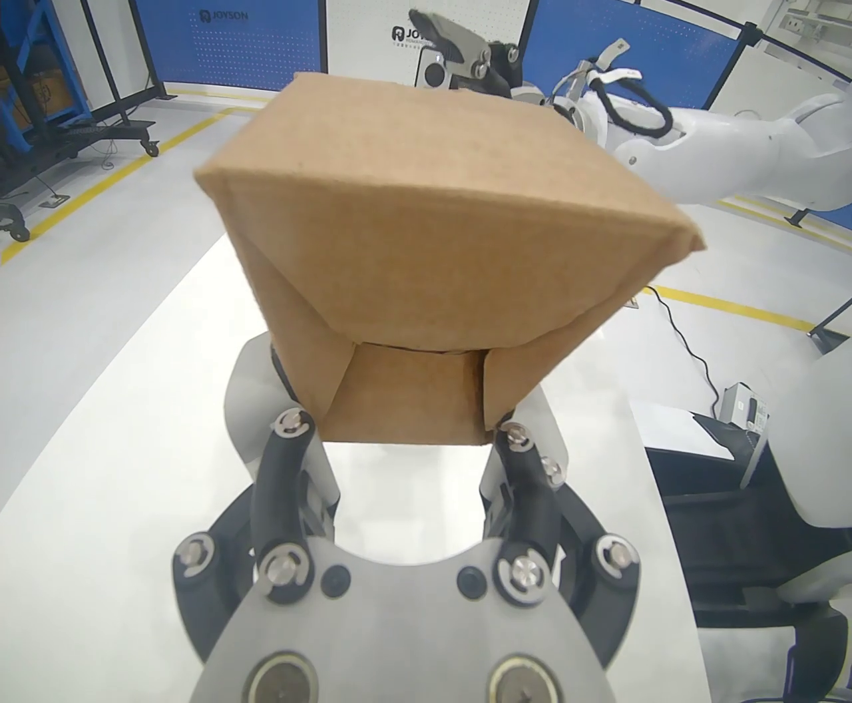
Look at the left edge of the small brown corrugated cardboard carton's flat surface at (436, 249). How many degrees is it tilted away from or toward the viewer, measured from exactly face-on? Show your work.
Normal (right, down, forward): x=0.02, y=0.81, z=-0.58
Result: 4° toward
